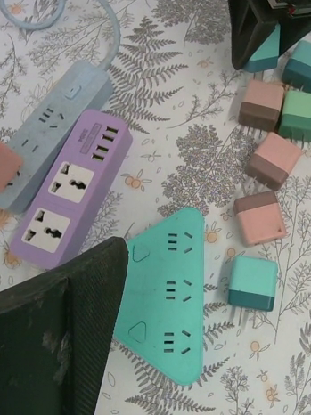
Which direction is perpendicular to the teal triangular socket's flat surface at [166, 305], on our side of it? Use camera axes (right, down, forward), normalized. (0.07, -0.27, -0.96)
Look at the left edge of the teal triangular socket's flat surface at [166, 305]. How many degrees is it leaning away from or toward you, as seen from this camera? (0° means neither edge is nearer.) 5 deg toward
